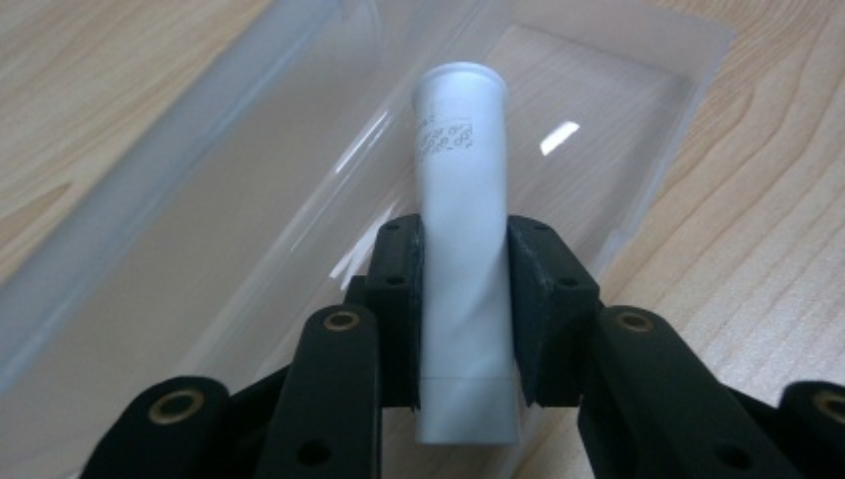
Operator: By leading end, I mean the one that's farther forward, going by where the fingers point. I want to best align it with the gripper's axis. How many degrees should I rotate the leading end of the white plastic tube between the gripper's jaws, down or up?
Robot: turn it 55 degrees down
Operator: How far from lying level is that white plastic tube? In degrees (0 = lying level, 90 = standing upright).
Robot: 6 degrees
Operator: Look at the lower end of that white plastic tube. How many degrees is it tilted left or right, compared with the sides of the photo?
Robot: 2 degrees right
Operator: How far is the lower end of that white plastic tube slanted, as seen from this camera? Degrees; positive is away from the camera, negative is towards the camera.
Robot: -18
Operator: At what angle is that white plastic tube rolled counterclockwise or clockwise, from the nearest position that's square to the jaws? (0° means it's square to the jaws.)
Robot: 1 degree counterclockwise
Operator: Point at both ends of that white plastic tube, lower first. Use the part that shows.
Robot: [471, 443] and [457, 64]
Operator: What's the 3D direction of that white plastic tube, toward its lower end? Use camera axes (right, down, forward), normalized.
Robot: (0.01, 0.96, -0.29)
